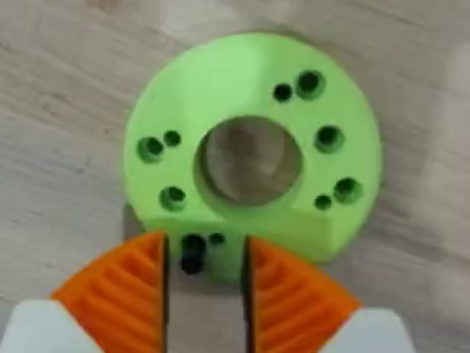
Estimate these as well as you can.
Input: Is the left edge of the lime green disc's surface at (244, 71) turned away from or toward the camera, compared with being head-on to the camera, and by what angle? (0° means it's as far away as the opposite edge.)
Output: 3 degrees away
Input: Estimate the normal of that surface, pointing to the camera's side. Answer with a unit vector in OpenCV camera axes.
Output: x=-0.06, y=0.24, z=-0.97
